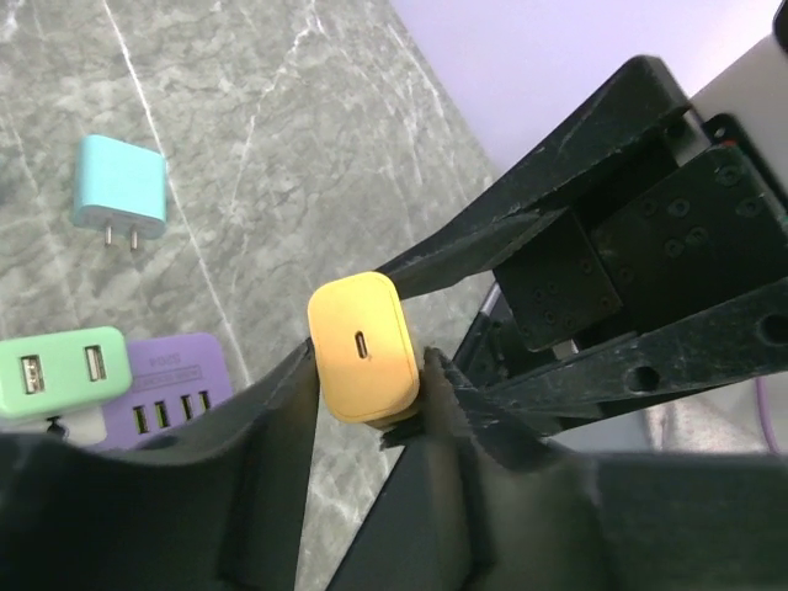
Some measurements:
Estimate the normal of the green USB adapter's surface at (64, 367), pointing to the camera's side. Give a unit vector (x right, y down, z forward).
x=0.66, y=-0.25, z=-0.71
